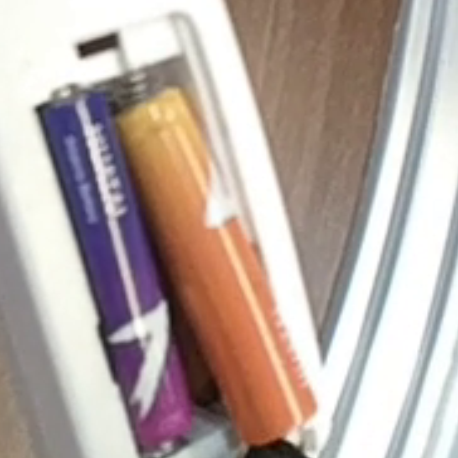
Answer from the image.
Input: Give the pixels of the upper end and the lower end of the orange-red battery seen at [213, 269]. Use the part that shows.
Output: [140, 102] and [282, 438]
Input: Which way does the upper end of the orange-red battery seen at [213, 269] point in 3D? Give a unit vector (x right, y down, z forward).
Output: (-0.39, -0.90, -0.20)
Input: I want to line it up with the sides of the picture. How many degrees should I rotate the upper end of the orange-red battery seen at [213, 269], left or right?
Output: Turn it 23 degrees right.
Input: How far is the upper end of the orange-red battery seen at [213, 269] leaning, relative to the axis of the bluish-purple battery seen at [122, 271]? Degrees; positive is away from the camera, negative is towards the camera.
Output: 3
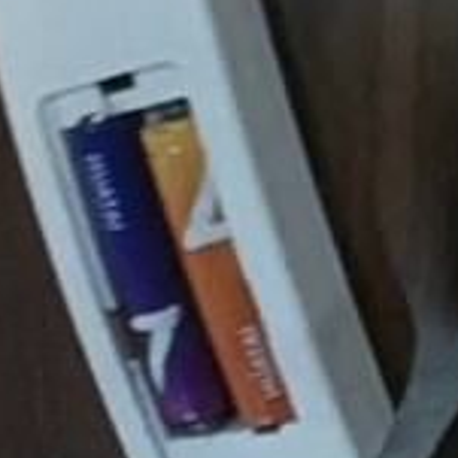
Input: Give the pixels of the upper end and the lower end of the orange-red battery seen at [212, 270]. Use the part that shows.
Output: [159, 110] and [274, 428]
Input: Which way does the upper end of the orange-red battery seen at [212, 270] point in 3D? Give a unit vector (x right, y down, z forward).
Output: (-0.31, -0.94, -0.17)
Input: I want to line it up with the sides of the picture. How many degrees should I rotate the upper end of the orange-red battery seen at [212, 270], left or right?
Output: Turn it 20 degrees right.
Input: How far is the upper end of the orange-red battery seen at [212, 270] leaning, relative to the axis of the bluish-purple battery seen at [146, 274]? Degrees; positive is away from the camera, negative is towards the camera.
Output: 0
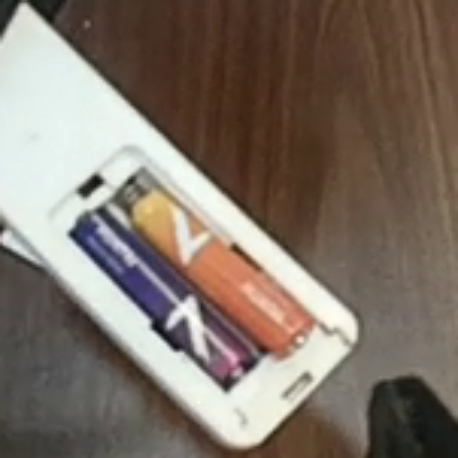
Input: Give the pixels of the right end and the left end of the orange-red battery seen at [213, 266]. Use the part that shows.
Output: [300, 343] and [127, 187]
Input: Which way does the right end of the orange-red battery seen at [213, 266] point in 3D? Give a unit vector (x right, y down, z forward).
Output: (0.73, 0.66, -0.16)
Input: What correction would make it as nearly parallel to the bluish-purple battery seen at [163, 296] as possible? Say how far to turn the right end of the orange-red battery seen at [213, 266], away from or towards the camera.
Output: Turn it 1 degree away from the camera.
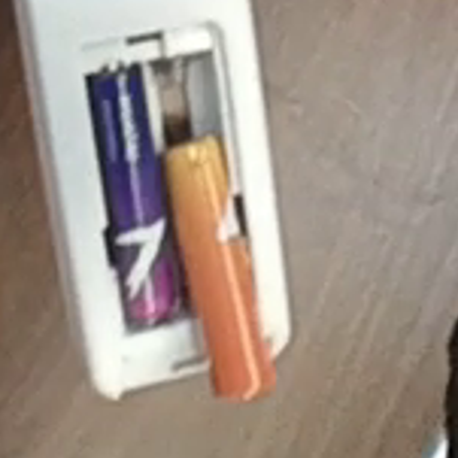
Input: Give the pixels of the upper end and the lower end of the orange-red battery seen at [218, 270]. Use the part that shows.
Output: [186, 141] and [249, 399]
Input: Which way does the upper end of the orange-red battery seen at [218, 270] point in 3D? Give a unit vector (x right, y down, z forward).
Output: (-0.23, -0.95, -0.20)
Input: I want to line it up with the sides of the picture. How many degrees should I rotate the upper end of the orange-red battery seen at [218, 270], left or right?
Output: Turn it 14 degrees right.
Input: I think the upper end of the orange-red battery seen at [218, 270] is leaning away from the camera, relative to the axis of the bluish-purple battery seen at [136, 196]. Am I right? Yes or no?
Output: Yes.
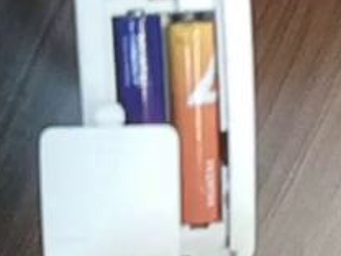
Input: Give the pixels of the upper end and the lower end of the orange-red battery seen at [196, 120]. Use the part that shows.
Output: [186, 16] and [204, 225]
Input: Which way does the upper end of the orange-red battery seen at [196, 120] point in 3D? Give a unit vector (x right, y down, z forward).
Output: (-0.09, -0.98, -0.19)
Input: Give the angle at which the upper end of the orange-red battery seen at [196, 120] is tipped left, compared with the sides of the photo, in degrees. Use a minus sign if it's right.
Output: 5
